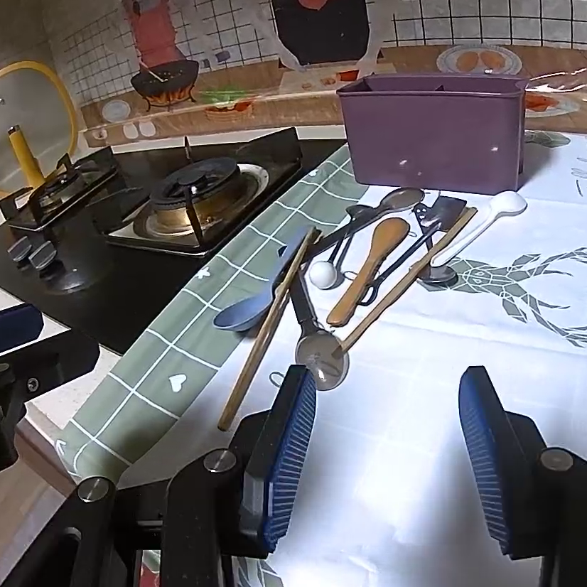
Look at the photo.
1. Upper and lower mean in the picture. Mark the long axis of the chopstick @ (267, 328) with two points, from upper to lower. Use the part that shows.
(313, 227) and (224, 431)
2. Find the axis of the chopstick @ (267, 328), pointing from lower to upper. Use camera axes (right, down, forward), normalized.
(0.31, -0.70, 0.64)
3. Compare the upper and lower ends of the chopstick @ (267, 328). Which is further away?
the upper end
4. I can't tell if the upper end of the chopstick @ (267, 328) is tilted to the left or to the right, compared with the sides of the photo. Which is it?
to the right
